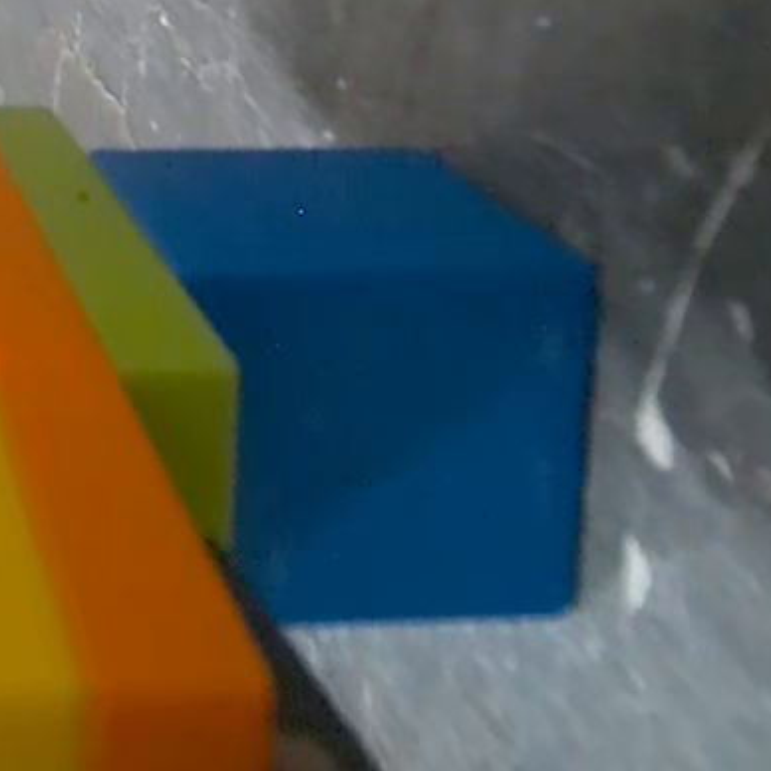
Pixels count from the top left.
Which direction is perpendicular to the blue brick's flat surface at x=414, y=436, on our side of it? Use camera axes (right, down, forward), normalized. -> (0.28, 0.42, -0.86)
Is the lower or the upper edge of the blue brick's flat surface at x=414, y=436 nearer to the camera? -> Upper.
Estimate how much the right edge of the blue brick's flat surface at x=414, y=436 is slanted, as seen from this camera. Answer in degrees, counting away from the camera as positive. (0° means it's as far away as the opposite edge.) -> 19
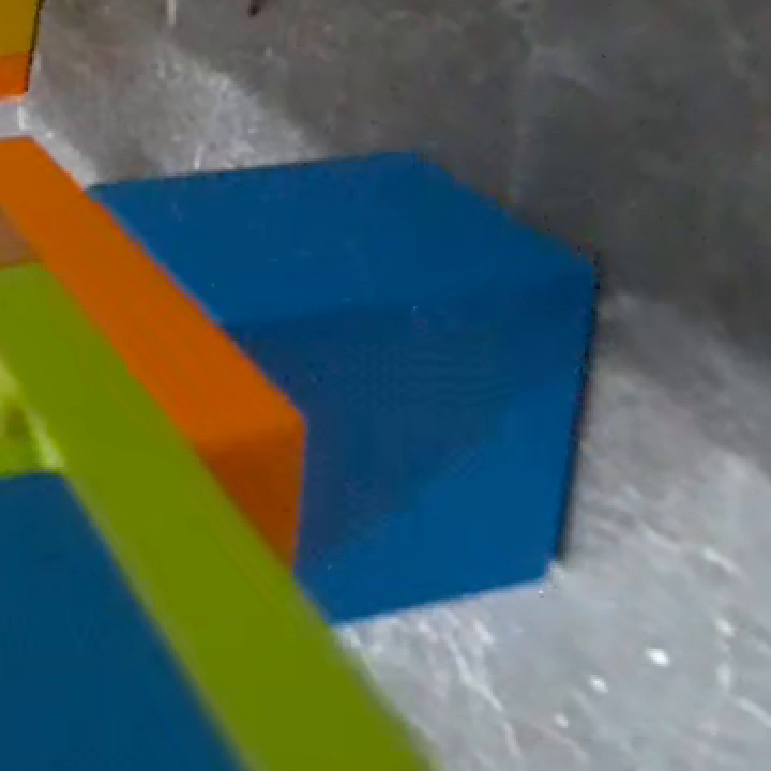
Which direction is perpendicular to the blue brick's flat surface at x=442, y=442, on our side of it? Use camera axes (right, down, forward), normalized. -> (0.43, 0.43, -0.79)
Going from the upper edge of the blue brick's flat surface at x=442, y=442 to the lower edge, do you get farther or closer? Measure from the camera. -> Farther.
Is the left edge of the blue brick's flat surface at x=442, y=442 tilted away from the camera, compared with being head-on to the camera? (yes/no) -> No.
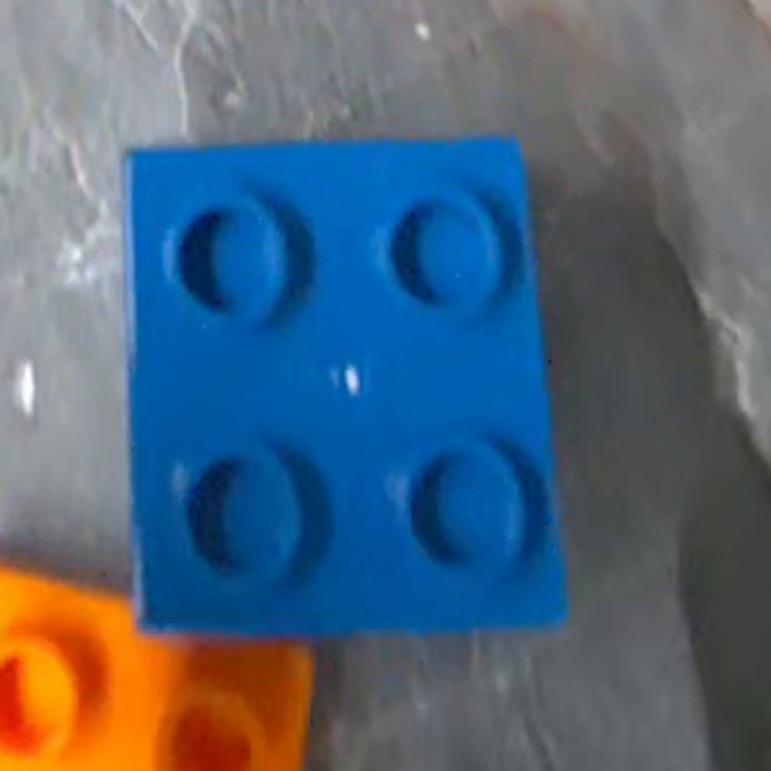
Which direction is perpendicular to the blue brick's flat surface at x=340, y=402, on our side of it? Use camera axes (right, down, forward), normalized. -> (0.06, 0.13, -0.99)
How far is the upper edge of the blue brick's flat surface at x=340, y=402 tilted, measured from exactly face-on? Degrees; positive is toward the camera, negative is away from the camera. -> 8
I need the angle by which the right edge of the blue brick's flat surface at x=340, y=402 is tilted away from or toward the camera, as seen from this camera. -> 2 degrees away.
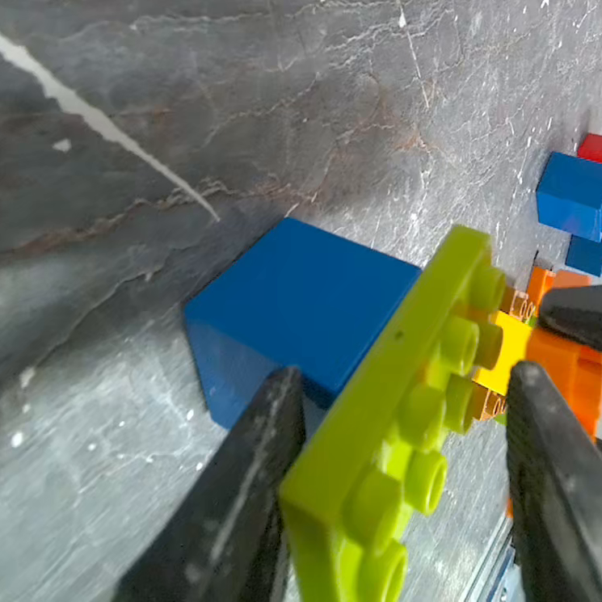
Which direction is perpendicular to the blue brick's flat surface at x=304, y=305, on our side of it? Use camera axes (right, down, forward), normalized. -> (-0.14, -0.70, -0.70)
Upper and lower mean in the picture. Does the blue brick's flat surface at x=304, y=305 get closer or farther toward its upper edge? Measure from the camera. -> Farther.
